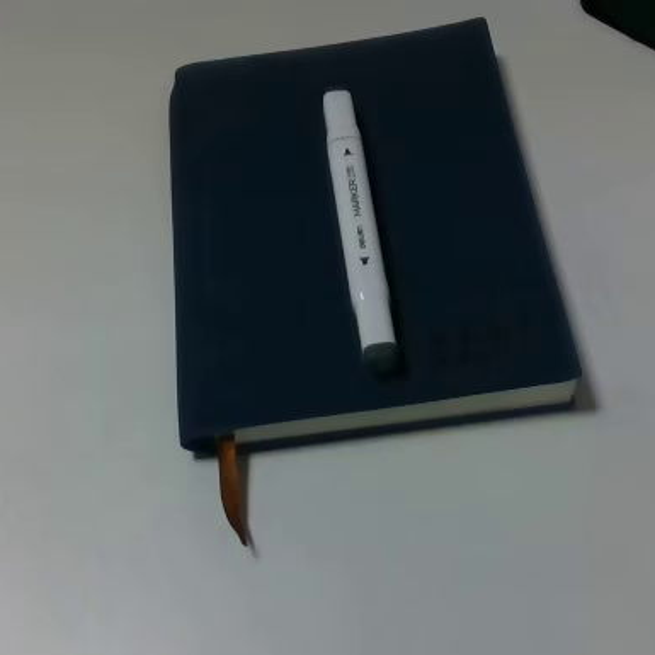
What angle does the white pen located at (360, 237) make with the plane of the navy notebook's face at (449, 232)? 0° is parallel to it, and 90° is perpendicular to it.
1 deg
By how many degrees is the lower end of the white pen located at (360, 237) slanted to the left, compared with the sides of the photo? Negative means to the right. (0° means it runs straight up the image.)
-10
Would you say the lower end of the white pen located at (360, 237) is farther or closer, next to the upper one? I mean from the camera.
closer
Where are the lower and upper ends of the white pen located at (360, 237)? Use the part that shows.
(384, 375) and (333, 90)
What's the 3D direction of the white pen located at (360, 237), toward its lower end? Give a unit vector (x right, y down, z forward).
[0.11, 0.77, -0.63]
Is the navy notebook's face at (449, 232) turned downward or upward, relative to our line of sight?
upward
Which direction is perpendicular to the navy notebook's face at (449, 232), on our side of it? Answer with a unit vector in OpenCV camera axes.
[-0.09, -0.60, -0.79]
